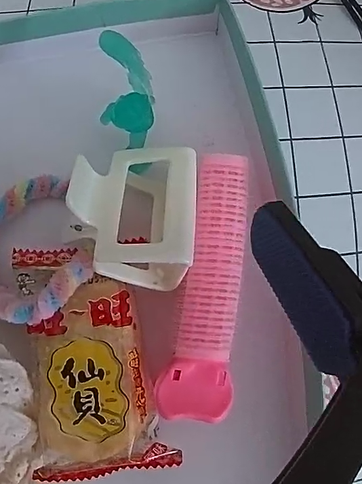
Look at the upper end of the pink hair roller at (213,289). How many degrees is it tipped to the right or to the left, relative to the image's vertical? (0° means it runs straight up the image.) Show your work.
Ends: upper (228,154); lower (185,420)
Result: Right by 9 degrees.

